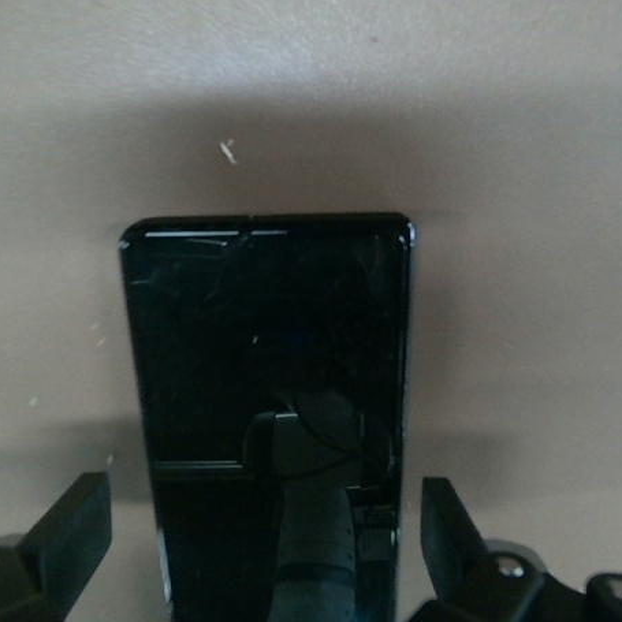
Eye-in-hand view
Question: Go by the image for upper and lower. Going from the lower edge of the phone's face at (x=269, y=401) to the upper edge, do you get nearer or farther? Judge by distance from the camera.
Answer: nearer

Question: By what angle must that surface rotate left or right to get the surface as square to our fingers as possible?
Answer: 0°

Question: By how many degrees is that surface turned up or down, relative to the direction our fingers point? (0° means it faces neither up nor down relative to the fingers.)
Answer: 12° down

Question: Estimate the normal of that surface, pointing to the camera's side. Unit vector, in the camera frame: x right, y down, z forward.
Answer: [0.02, 0.34, -0.94]

